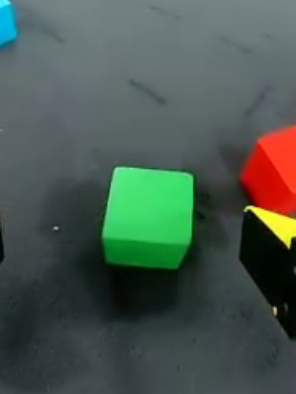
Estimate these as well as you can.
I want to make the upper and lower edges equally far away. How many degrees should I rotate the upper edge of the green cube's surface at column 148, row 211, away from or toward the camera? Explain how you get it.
Normal (right, down, forward): x=0.05, y=-0.47, z=-0.88
Result: Turn it 26 degrees toward the camera.
